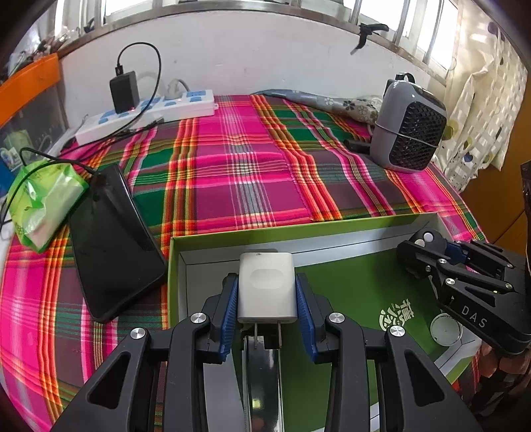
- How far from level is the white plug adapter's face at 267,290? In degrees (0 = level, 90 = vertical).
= 7°
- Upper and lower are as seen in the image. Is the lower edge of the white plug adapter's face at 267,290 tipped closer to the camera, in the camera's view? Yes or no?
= Yes
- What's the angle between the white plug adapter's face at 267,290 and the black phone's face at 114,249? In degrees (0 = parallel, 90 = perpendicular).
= 6°
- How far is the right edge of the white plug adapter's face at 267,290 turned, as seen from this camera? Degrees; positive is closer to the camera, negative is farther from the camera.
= -2
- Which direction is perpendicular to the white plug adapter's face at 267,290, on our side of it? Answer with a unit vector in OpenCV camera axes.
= [0.03, -0.58, -0.82]
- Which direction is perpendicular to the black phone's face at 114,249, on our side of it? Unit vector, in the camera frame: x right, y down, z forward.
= [0.12, -0.60, -0.79]
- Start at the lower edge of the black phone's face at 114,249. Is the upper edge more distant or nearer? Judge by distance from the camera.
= More distant
